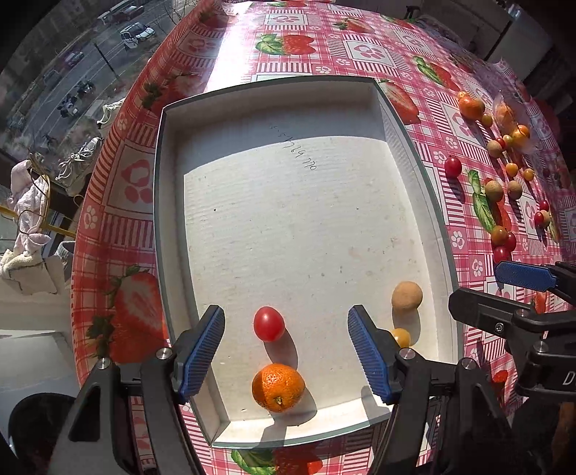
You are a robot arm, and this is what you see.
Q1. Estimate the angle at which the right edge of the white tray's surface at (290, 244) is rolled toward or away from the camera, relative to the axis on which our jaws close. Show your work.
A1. Normal (right, down, forward): [0.02, -0.21, -0.98]
Line between the fingertips: [1.00, 0.01, 0.02]
Result: 0°

